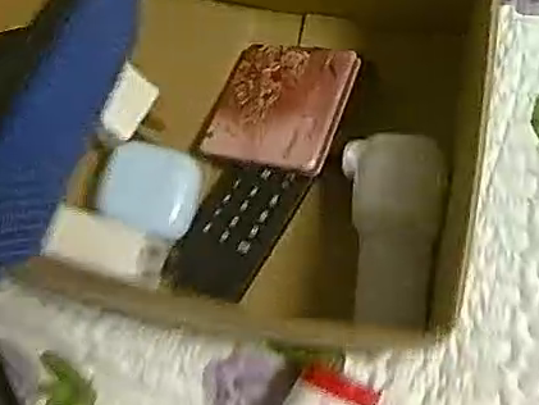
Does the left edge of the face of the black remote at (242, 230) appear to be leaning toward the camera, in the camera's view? No
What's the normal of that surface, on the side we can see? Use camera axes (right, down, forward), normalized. [-0.31, -0.28, -0.91]
